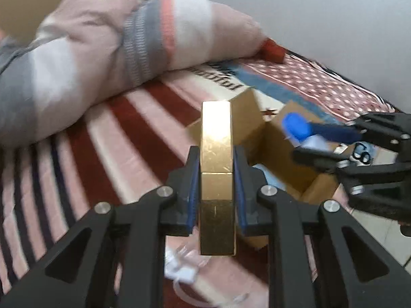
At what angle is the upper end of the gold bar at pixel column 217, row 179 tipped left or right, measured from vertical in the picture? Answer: 1 degree left
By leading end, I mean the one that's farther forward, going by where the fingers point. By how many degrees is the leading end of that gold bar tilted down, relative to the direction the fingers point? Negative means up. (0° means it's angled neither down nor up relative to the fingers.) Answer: -45
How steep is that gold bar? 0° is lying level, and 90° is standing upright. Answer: 26 degrees
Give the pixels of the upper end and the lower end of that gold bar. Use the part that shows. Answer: column 215, row 101 and column 218, row 255
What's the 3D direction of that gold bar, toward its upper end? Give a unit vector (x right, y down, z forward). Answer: x=0.00, y=-0.97, z=0.24
